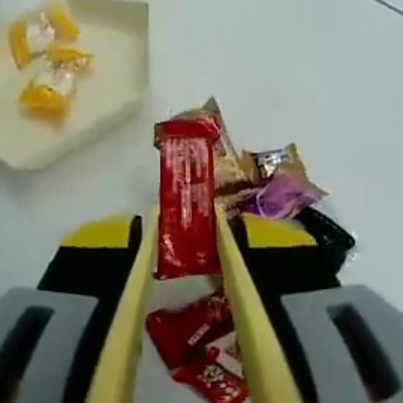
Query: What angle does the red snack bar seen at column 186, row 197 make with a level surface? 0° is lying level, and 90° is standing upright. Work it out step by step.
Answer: Ends: upper column 185, row 114; lower column 188, row 279
Axis, lower to upper (right, down, forward): [-0.04, -0.88, 0.48]
Up: [-0.04, -0.36, -0.93]
Result: 7°
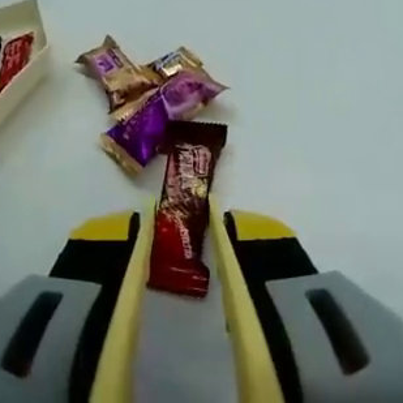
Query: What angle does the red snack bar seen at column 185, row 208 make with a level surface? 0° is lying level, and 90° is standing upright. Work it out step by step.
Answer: Ends: upper column 195, row 121; lower column 173, row 293
Axis, lower to upper (right, down, forward): [0.10, -0.96, 0.25]
Up: [-0.06, -0.29, -0.95]
Result: 2°
